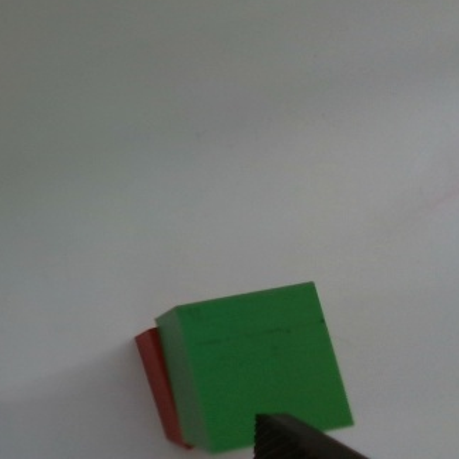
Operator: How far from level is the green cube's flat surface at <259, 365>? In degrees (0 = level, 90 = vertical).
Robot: 1°
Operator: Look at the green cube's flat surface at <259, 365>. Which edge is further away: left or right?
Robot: Right
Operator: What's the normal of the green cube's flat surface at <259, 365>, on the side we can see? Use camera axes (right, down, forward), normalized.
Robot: x=0.17, y=-0.14, z=-0.98
